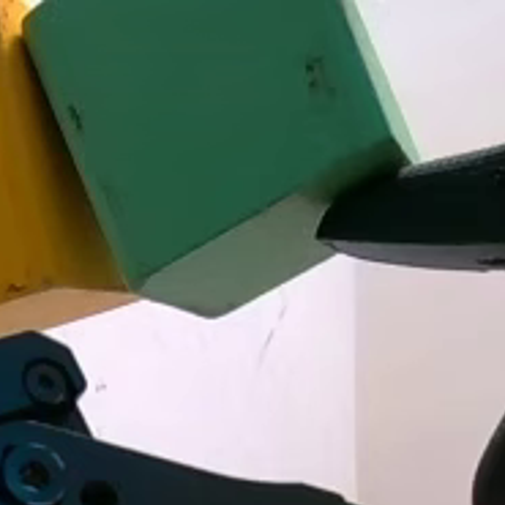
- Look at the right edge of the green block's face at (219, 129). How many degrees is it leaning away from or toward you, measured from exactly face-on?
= toward by 8°
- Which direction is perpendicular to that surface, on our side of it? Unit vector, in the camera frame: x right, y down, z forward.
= [-0.11, -0.03, -0.99]
